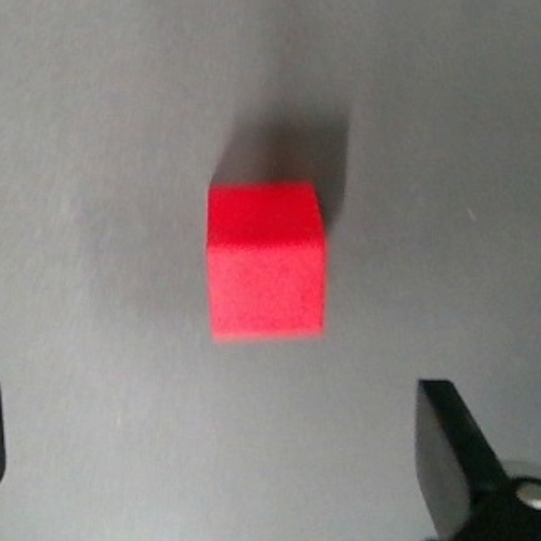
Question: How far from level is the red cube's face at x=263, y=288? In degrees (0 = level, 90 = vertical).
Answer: 5°

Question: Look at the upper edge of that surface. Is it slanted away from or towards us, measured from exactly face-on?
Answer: Towards

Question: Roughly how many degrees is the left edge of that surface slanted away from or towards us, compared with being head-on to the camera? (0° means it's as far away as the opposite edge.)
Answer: 3° towards

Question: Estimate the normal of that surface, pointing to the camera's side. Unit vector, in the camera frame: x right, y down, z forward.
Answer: (0.06, 0.53, -0.85)

